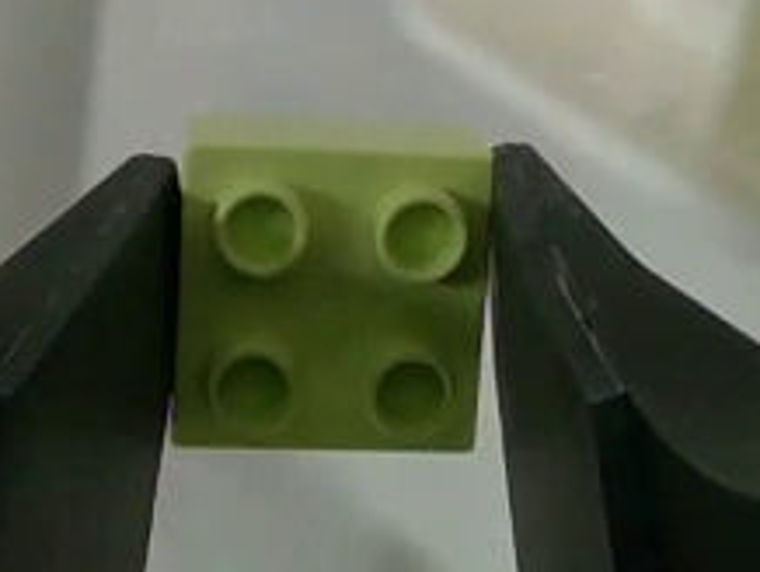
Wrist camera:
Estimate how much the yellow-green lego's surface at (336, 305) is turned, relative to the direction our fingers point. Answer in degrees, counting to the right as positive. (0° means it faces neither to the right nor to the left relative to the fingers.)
7
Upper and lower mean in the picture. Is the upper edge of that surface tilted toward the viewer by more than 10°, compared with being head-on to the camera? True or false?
true
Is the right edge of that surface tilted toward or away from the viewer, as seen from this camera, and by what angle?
away from the viewer by 3°
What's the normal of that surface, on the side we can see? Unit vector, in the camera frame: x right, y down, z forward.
(0.08, 0.35, -0.93)
